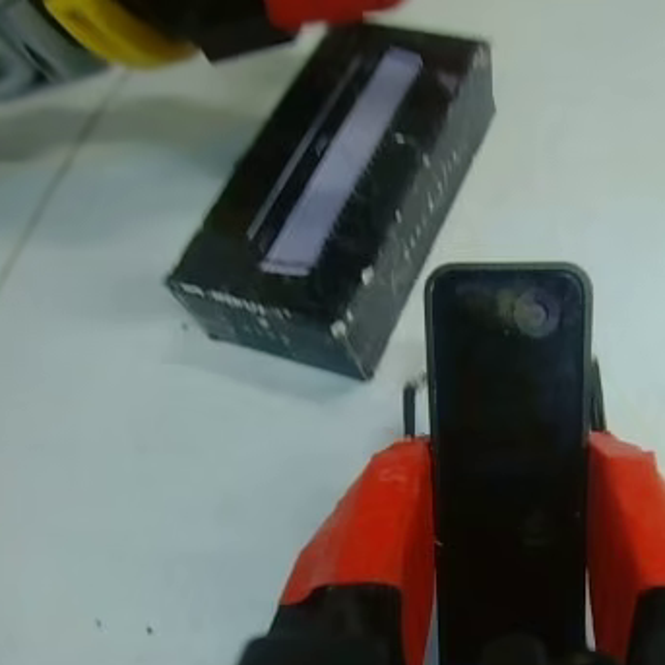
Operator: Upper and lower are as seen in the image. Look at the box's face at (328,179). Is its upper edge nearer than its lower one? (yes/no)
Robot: No
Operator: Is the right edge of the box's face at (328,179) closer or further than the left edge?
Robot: Closer
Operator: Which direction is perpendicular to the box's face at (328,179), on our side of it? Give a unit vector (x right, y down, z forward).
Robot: [-0.29, -0.57, -0.77]
